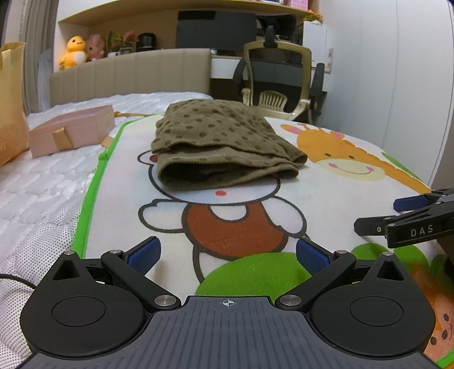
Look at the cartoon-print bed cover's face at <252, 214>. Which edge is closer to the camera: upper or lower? Lower.
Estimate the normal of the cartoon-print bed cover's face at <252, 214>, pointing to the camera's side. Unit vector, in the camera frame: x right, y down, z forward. [0.07, -0.86, -0.51]
